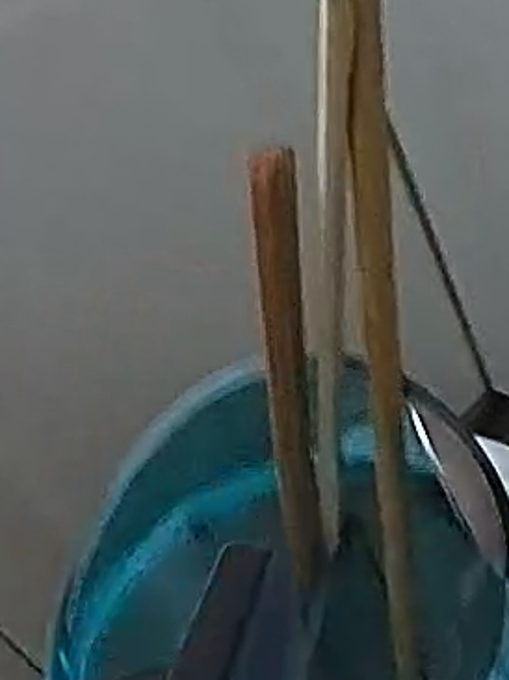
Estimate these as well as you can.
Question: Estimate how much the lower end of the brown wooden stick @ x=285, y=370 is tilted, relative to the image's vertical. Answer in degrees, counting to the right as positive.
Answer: 4

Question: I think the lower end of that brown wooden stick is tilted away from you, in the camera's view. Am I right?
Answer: Yes

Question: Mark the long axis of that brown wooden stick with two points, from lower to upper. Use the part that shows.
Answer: x=304, y=592 and x=271, y=147

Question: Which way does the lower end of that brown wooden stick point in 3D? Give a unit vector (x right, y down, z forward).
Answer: x=0.07, y=0.92, z=0.39

